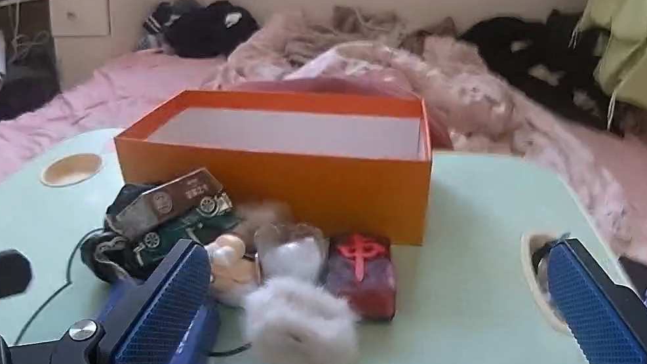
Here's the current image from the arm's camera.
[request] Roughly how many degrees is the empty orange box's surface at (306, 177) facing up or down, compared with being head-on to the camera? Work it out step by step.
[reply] Normal (right, down, forward): x=-0.16, y=0.50, z=-0.85
Result: 30 deg down.
